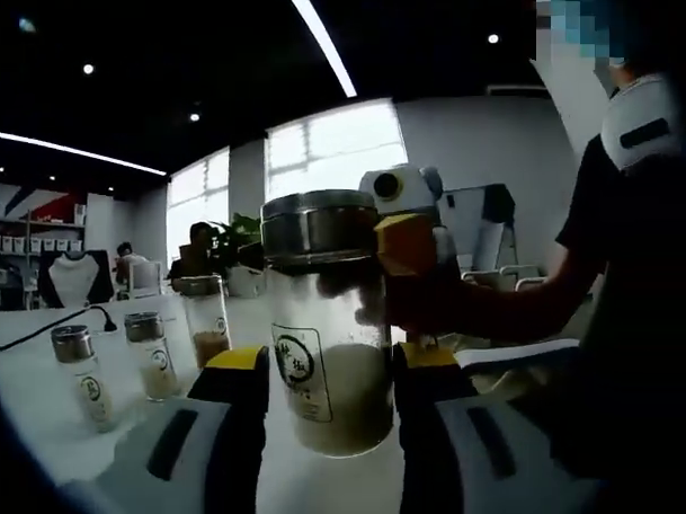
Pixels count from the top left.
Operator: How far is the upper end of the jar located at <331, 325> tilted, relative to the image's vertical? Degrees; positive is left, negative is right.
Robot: 4
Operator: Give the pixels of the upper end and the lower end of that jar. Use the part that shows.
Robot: <322, 190> and <342, 456>
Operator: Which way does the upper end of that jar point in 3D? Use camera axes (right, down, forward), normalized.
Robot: (-0.07, -1.00, -0.01)
